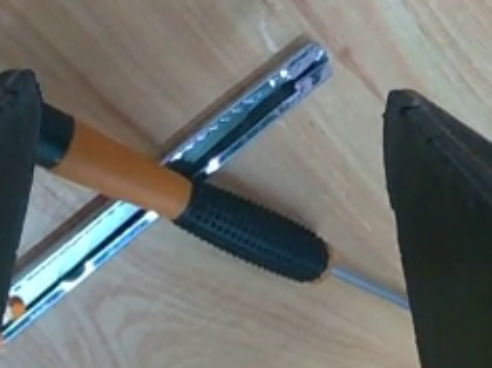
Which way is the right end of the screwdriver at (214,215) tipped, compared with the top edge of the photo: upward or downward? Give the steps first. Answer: Ends: right (408,304); left (30,130)
Result: Down.
